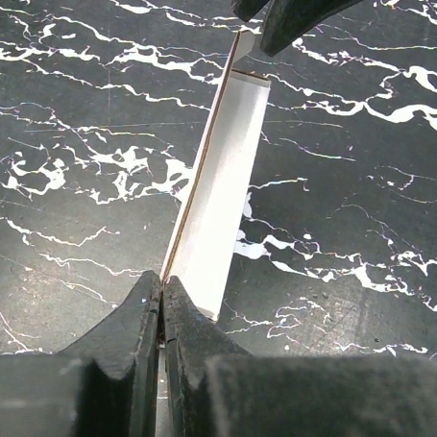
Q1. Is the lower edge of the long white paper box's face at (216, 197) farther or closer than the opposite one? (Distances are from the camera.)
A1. Closer

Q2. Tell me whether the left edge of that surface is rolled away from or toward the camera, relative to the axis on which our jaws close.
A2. Toward

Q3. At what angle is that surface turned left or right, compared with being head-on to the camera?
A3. Right by 21°

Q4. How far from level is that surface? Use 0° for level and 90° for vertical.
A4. 14°

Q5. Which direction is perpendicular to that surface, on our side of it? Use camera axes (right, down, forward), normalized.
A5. (0.33, -0.38, -0.87)

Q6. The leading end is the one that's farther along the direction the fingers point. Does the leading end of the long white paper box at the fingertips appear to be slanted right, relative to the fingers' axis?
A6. Yes

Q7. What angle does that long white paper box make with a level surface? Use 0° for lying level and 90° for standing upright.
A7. 1°

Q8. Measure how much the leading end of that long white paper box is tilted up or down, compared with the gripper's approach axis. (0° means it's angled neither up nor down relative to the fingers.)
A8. Up by 16°

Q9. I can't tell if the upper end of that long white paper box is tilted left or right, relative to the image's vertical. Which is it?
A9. Right

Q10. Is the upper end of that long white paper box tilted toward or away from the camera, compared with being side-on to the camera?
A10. Away

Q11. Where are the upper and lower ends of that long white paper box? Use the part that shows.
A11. (259, 34) and (188, 313)

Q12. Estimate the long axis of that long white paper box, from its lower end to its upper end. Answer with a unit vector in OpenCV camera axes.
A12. (0.21, -0.86, 0.46)

